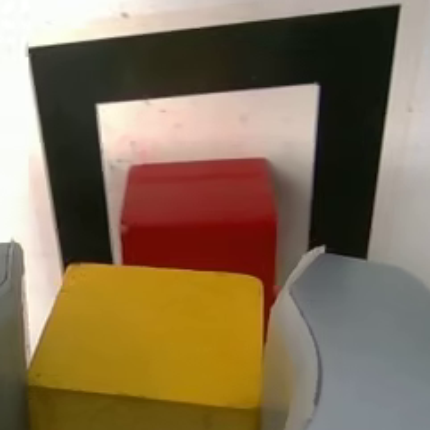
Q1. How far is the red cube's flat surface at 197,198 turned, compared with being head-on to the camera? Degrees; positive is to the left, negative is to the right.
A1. 1

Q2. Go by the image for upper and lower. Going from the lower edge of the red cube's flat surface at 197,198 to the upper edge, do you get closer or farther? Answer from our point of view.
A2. Farther.

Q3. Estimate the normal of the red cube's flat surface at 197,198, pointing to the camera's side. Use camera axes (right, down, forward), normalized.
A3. (0.01, -0.89, -0.46)

